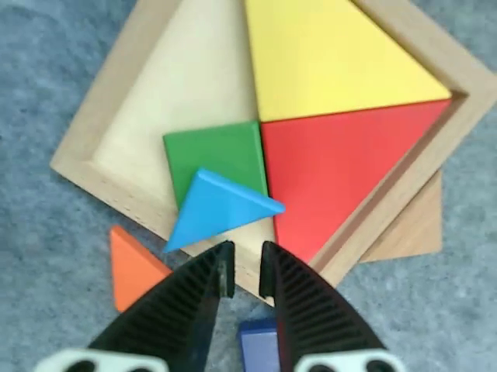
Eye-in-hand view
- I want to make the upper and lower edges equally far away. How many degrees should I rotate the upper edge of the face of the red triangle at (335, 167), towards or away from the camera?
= Turn it away from the camera by 13 deg
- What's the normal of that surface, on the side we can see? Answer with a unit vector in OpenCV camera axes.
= [-0.02, 0.27, -0.96]
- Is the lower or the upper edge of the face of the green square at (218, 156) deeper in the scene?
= The lower edge
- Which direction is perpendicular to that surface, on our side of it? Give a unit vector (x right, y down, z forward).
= [-0.02, 0.27, -0.96]
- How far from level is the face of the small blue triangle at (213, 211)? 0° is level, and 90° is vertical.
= 7 deg
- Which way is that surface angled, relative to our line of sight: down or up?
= Down
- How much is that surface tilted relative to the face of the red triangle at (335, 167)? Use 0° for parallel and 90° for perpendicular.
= 7 deg
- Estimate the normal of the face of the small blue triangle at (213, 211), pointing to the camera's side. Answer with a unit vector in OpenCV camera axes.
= [-0.06, 0.37, -0.93]
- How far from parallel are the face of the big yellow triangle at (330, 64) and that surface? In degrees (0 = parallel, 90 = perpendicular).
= 7 deg
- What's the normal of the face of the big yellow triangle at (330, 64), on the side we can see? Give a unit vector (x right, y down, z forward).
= [-0.02, 0.27, -0.96]
